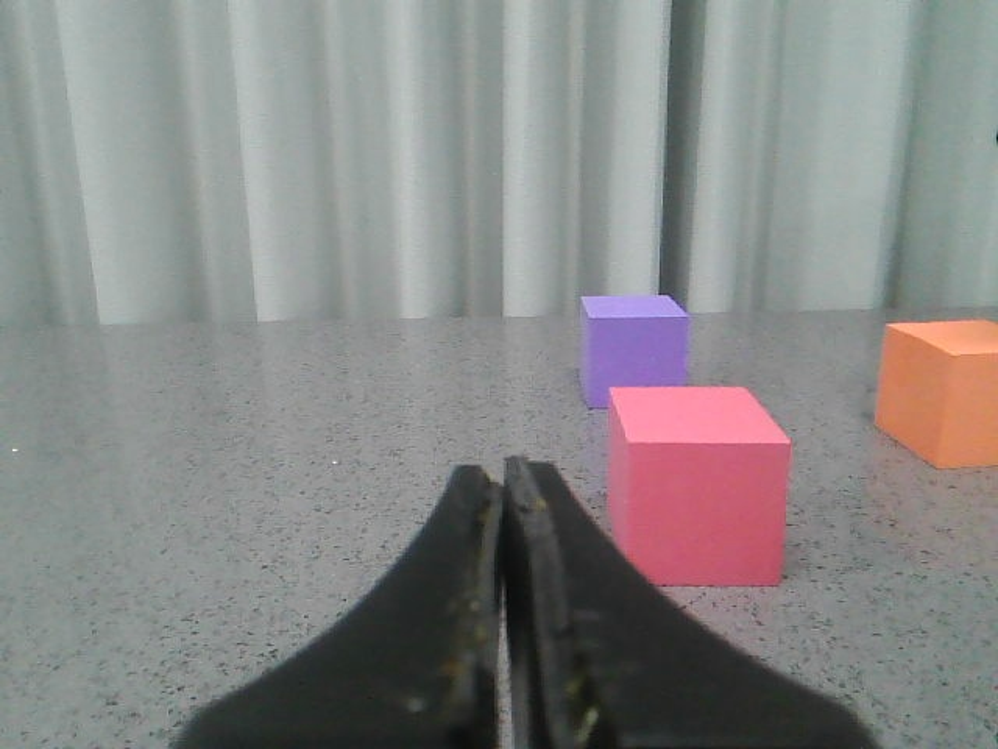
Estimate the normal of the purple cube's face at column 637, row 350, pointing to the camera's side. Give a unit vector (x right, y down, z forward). (0.01, 0.34, -0.94)
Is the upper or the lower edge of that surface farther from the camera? The lower edge
